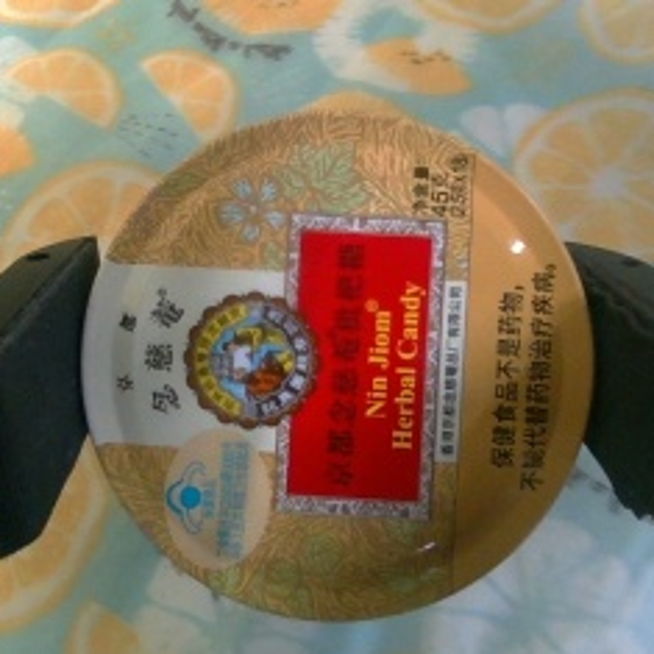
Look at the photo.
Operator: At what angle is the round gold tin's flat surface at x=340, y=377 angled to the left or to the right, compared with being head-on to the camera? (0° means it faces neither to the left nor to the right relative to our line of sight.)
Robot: to the right by 5 deg
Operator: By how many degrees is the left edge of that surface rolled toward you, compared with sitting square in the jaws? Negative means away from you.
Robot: 0
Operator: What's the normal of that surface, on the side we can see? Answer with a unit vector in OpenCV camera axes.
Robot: [0.07, -0.03, -1.00]
